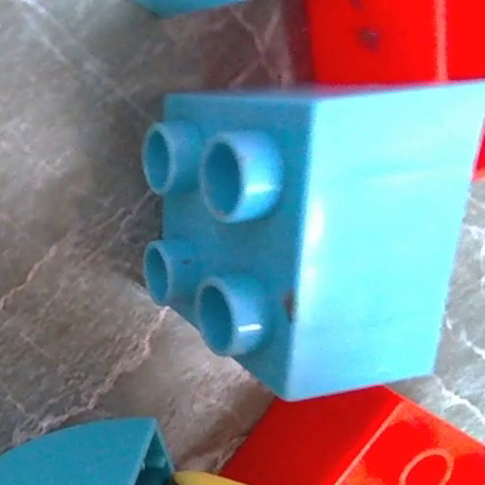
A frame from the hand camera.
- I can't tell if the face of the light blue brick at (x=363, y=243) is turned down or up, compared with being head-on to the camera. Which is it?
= down
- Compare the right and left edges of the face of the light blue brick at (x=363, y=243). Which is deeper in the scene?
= right
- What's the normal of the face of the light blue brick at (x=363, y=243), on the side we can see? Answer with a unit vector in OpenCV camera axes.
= (0.53, 0.27, -0.81)
